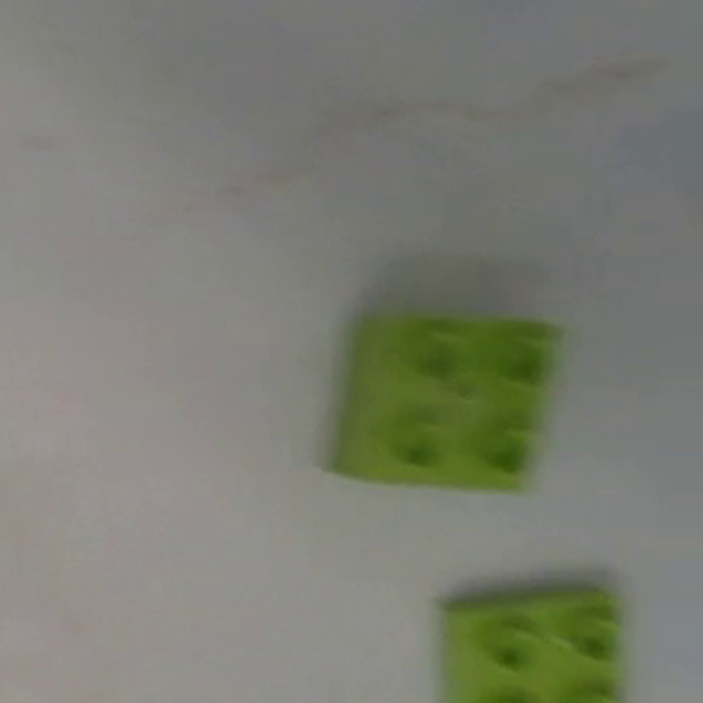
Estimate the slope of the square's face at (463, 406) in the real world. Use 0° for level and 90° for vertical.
2 degrees
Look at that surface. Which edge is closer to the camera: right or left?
left
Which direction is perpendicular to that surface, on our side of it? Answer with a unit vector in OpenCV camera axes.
x=0.35, y=-0.02, z=-0.94
